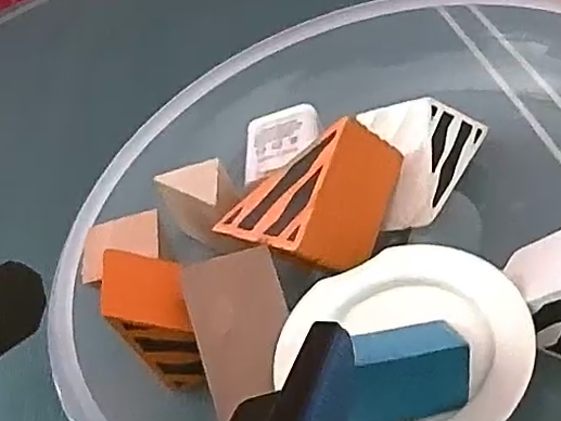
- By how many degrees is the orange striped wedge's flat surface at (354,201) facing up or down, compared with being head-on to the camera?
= down by 5 degrees
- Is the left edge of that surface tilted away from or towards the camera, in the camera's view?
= towards
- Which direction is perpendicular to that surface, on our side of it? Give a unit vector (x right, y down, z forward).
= (0.50, 0.08, -0.86)
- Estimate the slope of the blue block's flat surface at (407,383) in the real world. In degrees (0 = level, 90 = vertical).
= 78 degrees
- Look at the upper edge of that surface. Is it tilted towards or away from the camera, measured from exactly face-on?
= towards
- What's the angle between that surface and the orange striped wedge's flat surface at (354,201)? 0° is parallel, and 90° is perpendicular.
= 42 degrees
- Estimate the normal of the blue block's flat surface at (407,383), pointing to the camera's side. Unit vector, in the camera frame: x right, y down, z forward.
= (-0.08, 0.51, -0.86)
